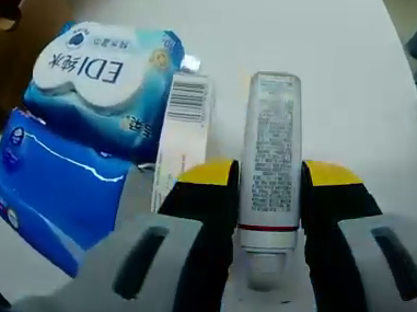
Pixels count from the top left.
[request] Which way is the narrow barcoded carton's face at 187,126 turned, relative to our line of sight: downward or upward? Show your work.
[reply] Normal (right, down, forward): x=-0.03, y=-0.25, z=-0.97
Result: up
